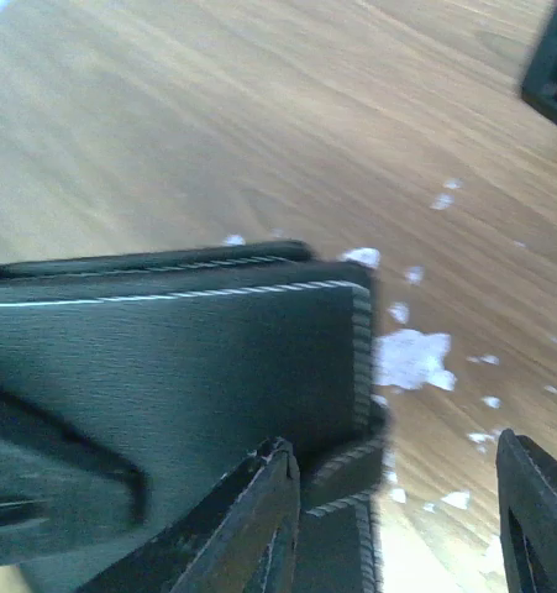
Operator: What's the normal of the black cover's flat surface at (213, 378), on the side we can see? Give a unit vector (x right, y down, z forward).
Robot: [-0.20, 0.38, -0.90]
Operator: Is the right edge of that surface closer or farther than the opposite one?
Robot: Closer
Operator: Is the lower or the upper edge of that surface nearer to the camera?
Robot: Upper
